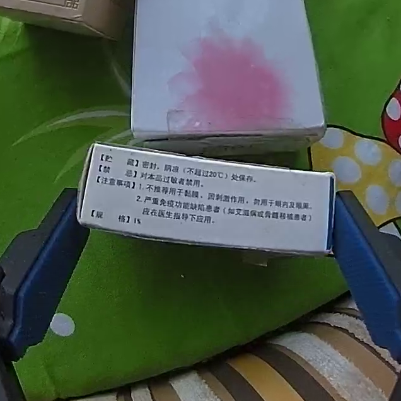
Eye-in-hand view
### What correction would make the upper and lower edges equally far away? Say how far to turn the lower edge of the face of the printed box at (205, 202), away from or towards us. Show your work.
Normal (right, down, forward): (0.08, -0.12, -0.99)
Result: Turn it 7 degrees away from us

